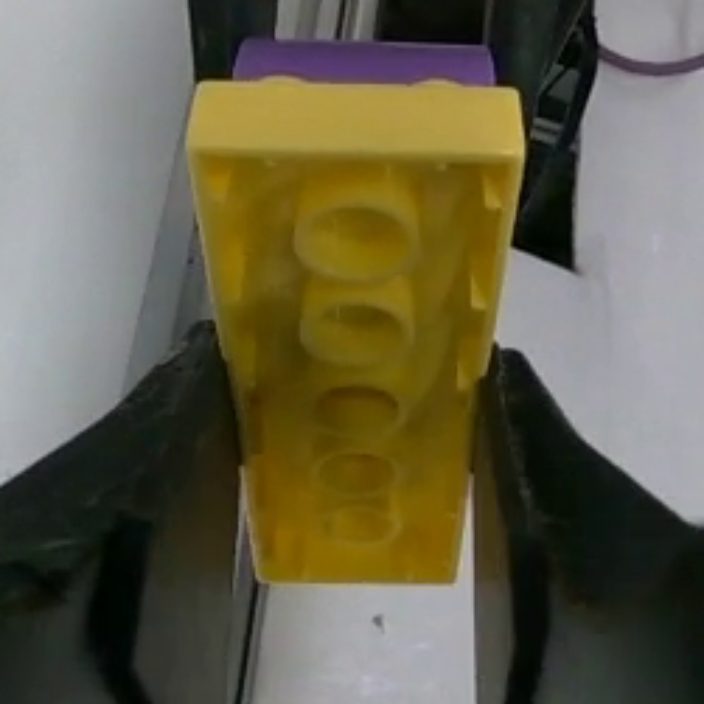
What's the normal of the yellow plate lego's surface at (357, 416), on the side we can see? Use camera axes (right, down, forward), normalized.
(-0.04, 0.74, -0.67)

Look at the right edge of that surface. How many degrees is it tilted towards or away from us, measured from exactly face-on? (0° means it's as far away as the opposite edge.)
towards us by 3 degrees

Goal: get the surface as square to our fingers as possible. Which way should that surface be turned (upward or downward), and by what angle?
turn it downward by 8 degrees

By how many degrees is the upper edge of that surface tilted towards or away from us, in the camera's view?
towards us by 51 degrees

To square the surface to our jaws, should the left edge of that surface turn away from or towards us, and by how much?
0 degrees

